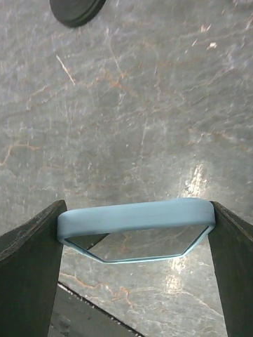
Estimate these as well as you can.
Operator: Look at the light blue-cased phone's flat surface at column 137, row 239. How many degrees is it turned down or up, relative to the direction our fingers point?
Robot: 13° down
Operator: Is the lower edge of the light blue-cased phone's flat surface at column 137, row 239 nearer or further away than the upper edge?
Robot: Further away
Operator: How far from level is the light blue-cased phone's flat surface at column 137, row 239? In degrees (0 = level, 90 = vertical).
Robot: 73°
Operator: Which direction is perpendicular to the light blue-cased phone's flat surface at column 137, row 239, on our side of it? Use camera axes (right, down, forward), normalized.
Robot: (0.06, 0.88, -0.46)
